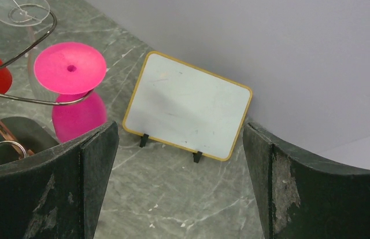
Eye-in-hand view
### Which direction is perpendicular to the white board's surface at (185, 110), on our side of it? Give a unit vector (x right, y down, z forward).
(0.16, 0.16, -0.98)

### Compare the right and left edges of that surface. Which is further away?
right

